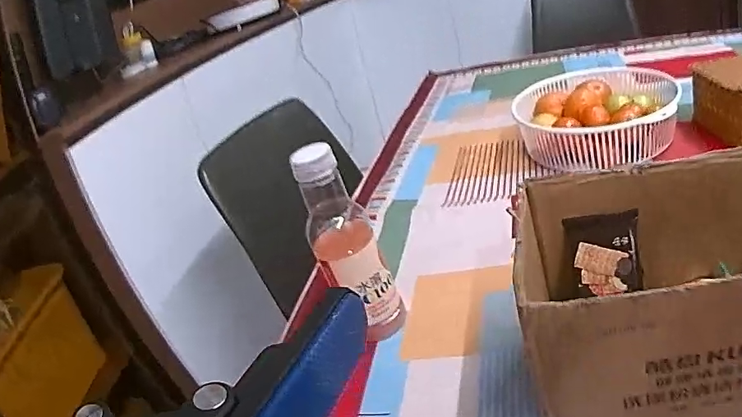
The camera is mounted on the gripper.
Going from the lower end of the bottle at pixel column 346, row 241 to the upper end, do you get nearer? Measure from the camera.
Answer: Yes
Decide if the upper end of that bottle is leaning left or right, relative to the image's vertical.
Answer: Left
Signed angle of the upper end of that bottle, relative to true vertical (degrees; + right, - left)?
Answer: -6
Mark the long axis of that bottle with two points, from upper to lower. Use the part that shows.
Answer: column 299, row 148 and column 398, row 331
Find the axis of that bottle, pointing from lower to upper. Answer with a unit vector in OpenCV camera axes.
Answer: x=-0.42, y=-0.84, z=-0.33
